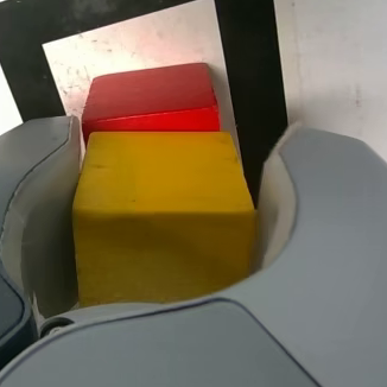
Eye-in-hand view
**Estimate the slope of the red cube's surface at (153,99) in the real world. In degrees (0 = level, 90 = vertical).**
89°

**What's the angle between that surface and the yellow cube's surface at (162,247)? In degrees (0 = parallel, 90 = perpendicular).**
84°

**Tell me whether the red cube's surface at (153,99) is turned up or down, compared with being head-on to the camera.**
up

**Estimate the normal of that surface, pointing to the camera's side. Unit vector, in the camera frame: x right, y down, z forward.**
x=-0.04, y=-0.82, z=-0.57

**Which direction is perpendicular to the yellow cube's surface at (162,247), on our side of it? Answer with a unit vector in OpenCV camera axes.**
x=0.10, y=0.48, z=-0.87

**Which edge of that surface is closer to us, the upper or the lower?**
the upper edge

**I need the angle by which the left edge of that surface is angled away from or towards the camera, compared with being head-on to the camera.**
3° towards the camera

